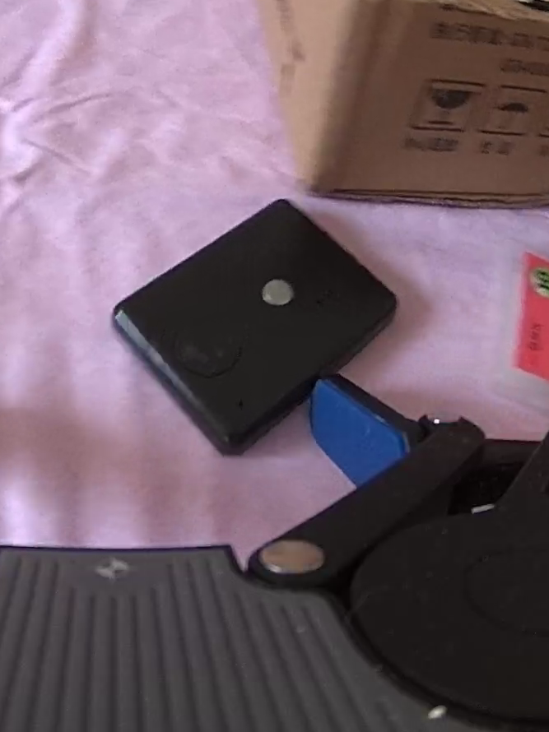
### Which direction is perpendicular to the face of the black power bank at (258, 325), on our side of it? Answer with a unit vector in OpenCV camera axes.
(0.20, -0.39, -0.90)

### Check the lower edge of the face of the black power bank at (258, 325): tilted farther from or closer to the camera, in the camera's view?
closer

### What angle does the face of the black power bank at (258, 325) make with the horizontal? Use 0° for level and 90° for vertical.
1 degree

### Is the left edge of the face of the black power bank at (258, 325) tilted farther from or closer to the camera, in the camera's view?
closer

